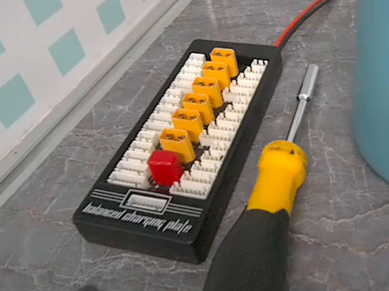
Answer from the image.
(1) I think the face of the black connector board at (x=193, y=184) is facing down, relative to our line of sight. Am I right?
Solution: No.
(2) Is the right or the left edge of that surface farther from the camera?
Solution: Left.
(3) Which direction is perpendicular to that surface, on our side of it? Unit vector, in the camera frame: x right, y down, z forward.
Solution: [-0.23, -0.66, -0.71]
